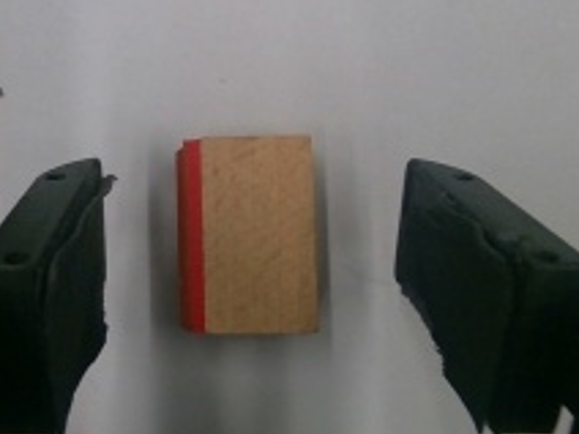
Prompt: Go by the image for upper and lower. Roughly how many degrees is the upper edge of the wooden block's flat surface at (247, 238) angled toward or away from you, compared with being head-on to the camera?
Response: 5° toward me

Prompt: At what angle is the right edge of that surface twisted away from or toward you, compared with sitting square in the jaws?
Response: 1° toward me

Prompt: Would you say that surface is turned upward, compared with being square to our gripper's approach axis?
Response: yes

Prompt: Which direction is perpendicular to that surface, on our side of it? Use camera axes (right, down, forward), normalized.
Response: [0.13, 0.05, -0.99]

